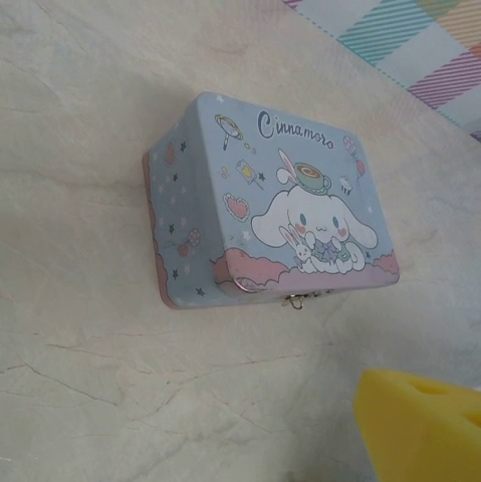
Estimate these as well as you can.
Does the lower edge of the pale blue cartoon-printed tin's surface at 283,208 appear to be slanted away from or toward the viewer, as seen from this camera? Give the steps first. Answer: Normal (right, down, forward): (0.66, -0.30, -0.69)
Result: toward the viewer
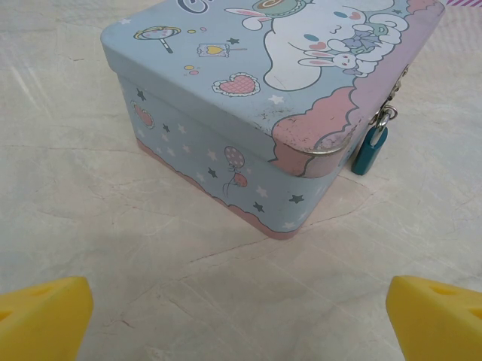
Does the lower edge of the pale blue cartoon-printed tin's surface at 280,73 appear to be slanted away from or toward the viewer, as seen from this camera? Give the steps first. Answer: Normal (right, down, forward): (0.06, -0.59, -0.81)
Result: toward the viewer
